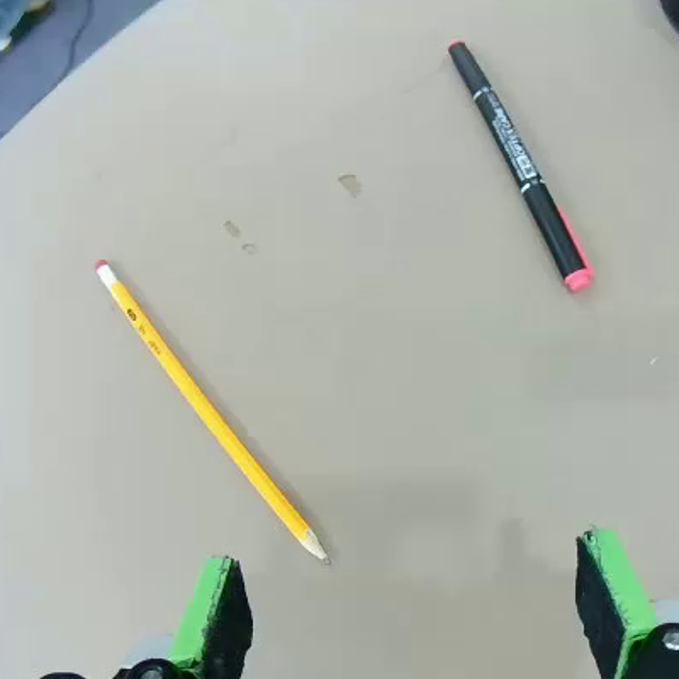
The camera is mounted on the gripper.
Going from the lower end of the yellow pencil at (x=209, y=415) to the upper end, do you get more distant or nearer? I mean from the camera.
More distant

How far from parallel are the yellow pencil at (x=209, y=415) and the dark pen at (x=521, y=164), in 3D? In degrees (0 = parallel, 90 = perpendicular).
20°

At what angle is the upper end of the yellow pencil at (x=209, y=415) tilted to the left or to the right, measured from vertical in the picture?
Left by 37°

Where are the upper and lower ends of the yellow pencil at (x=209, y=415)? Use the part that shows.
(x=98, y=261) and (x=328, y=562)

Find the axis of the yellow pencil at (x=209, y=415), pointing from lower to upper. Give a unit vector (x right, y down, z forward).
(-0.63, -0.72, 0.29)

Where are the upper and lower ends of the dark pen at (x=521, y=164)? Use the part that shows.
(x=453, y=42) and (x=582, y=289)

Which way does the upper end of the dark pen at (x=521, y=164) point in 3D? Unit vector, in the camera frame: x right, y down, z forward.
(-0.34, -0.91, 0.26)

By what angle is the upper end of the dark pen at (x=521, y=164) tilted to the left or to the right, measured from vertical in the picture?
Left by 28°

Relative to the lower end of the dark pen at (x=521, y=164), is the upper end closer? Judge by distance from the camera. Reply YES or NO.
NO

